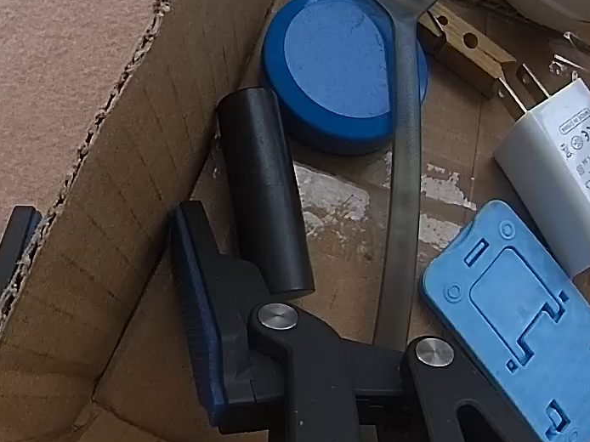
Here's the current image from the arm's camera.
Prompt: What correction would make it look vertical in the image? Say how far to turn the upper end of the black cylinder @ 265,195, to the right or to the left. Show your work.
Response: Ends: upper 240,89; lower 286,301
Result: Turn it to the right by 12 deg

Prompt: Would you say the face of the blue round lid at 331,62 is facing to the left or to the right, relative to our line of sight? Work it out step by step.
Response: Normal (right, down, forward): x=0.18, y=-0.24, z=-0.95
Result: To the right

